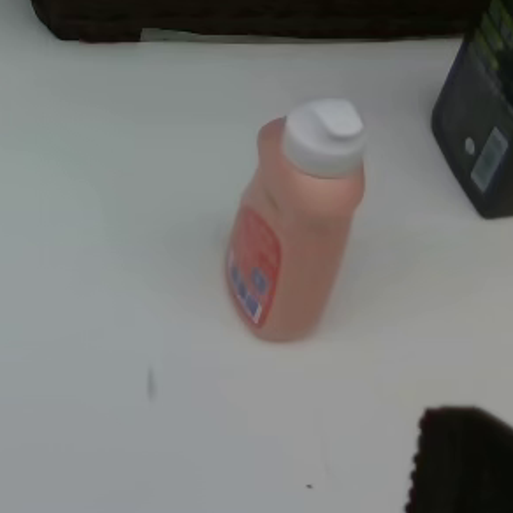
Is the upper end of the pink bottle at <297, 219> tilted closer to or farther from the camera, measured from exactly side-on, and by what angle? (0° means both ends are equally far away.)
44 degrees closer
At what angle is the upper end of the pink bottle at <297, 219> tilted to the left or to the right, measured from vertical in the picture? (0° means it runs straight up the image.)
15 degrees right
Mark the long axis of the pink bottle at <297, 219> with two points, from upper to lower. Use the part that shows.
<330, 97> and <265, 340>
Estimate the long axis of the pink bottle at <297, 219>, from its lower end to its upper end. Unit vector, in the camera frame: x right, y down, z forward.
(0.16, -0.68, -0.72)
